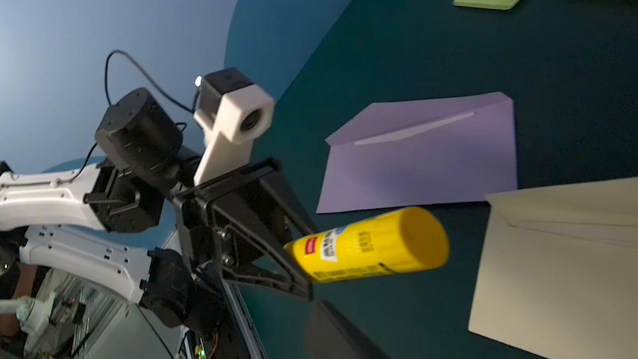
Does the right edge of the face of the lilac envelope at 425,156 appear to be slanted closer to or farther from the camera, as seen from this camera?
Closer
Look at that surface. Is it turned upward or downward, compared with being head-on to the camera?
Up
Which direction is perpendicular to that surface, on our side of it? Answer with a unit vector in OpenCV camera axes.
[-0.62, -0.46, -0.63]
